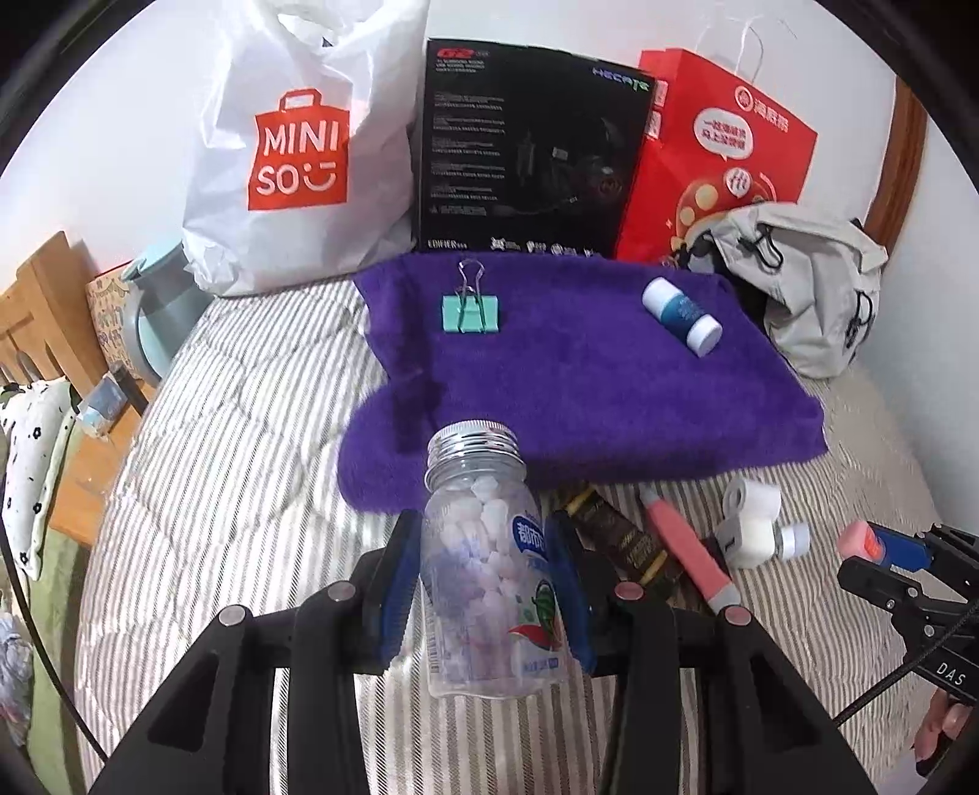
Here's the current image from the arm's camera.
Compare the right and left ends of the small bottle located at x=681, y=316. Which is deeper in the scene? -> the left end
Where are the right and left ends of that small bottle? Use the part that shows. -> x=715, y=346 and x=646, y=287
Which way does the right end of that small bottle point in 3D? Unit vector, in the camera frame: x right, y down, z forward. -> [0.48, 0.68, -0.55]
